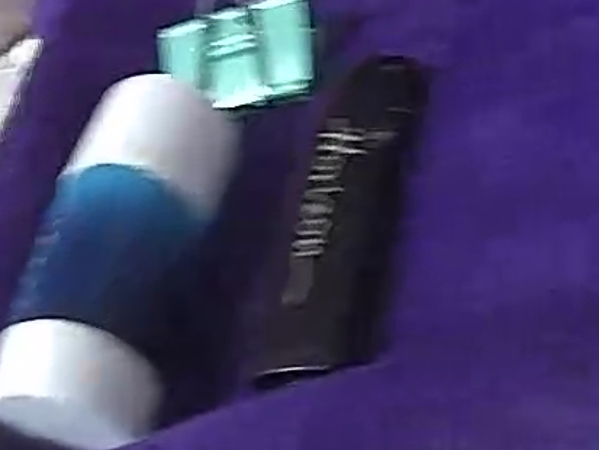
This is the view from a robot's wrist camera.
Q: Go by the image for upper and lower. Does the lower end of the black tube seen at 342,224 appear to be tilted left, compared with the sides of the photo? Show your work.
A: Ends: lower 312,399; upper 388,52
Result: Yes
